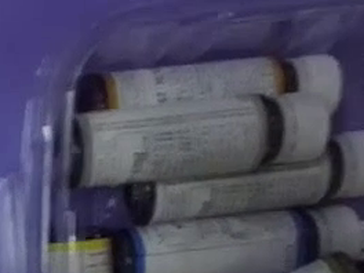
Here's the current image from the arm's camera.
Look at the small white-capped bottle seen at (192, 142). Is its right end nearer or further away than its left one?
further away

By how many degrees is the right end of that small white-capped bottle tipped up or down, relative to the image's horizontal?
up by 6 deg

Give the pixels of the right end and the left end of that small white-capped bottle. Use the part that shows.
(329, 127) and (69, 155)

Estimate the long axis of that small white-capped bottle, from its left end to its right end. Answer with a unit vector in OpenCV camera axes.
x=0.93, y=-0.05, z=0.36

